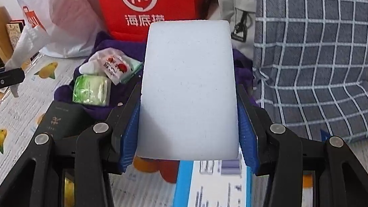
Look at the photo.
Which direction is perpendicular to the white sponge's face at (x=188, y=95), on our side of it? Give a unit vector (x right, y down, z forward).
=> (-0.08, -0.21, -0.97)
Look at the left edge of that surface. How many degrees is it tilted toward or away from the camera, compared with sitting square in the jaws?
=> Away from the camera by 3 degrees
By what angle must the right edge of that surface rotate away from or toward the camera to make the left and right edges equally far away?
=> Turn it away from the camera by 3 degrees
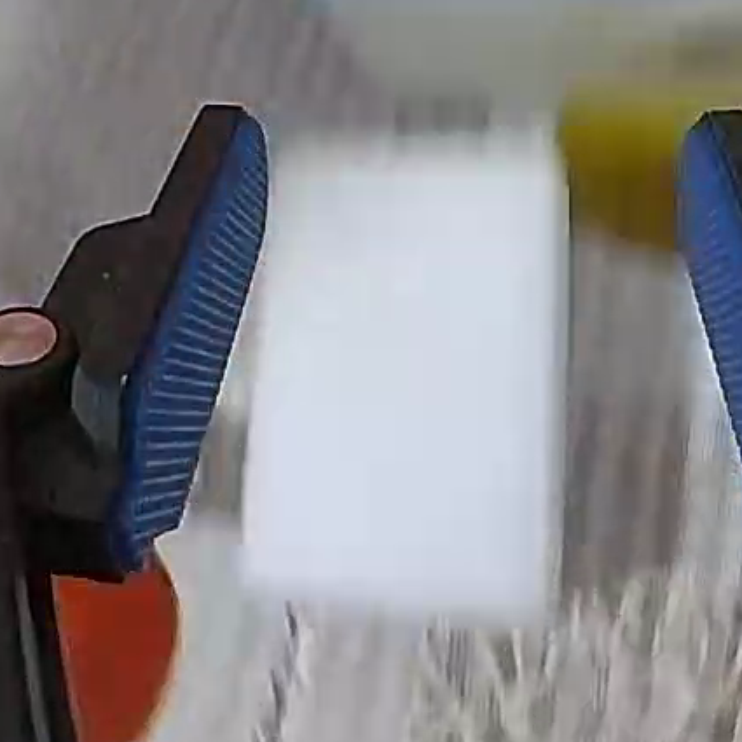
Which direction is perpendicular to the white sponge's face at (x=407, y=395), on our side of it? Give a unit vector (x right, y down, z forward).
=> (-0.23, -0.12, -0.97)
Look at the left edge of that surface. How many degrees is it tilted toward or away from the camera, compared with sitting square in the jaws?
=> Away from the camera by 8 degrees
